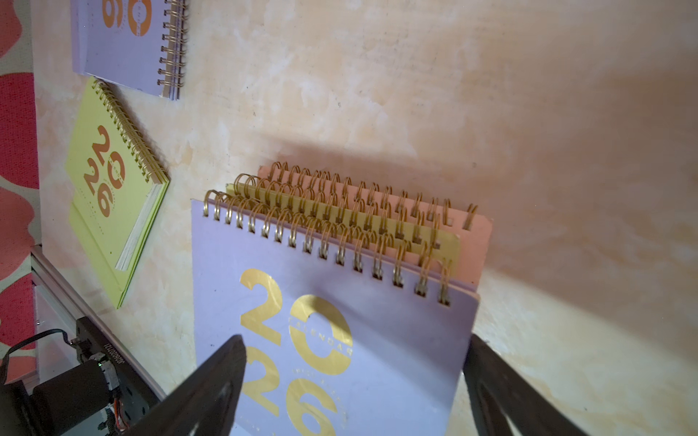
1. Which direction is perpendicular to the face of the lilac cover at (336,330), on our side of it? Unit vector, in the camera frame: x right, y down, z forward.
(-0.44, 0.18, -0.88)
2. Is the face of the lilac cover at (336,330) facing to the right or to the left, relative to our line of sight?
Left
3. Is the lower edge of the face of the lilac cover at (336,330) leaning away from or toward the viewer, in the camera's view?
Away
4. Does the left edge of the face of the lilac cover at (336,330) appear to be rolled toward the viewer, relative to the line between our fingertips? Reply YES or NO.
NO
